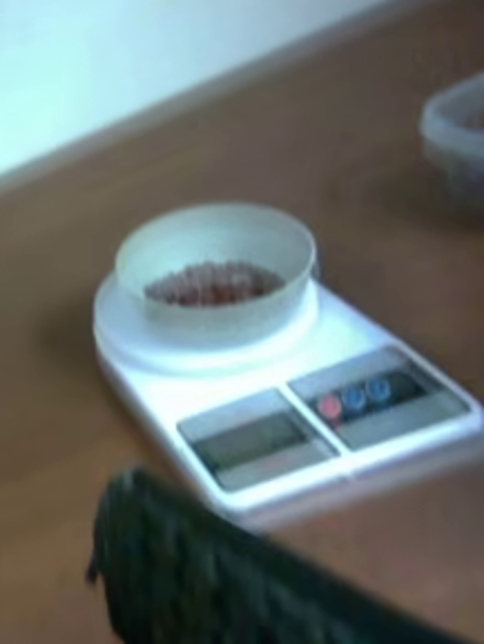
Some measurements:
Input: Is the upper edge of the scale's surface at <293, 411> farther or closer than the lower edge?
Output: farther
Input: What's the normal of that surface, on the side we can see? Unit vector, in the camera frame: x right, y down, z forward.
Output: x=-0.02, y=-0.68, z=-0.73
